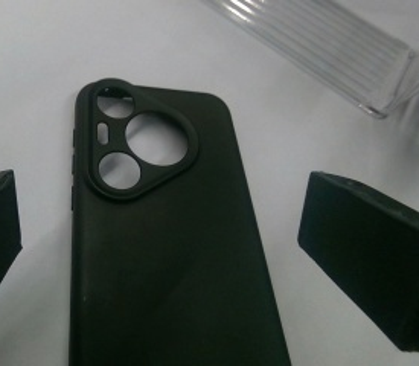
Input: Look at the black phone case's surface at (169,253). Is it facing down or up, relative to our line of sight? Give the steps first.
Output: Normal (right, down, forward): (0.40, -0.45, -0.80)
Result: Up
